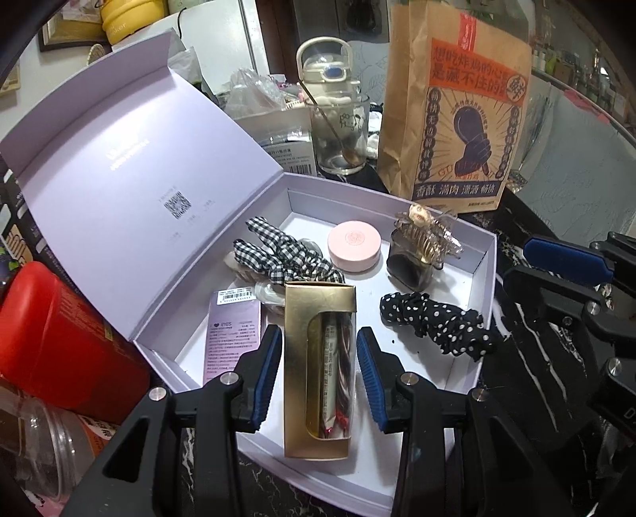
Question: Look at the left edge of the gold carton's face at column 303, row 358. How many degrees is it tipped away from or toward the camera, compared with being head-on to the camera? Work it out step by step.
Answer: Normal (right, down, forward): x=-0.04, y=-0.27, z=-0.96
Result: Away from the camera by 5 degrees.

